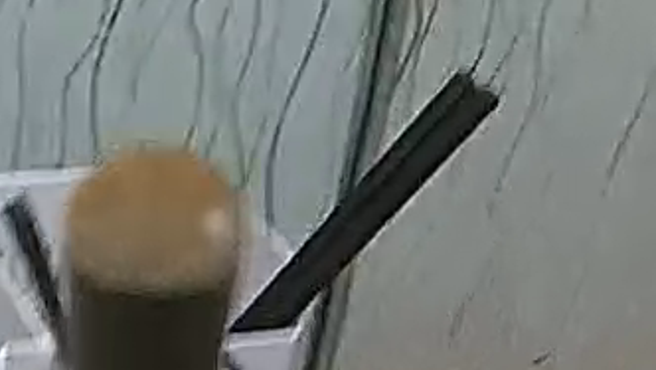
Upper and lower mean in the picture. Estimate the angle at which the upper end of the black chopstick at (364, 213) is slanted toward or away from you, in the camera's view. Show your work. Ends: upper (482, 82); lower (244, 343)
Axis, lower to upper (right, down, forward): x=0.66, y=-0.73, z=-0.19
Result: 11 deg toward
